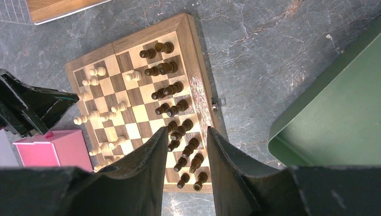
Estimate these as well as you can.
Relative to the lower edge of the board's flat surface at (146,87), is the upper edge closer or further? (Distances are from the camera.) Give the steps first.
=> Normal (right, down, forward): [-0.38, 0.25, -0.89]
Result: Closer
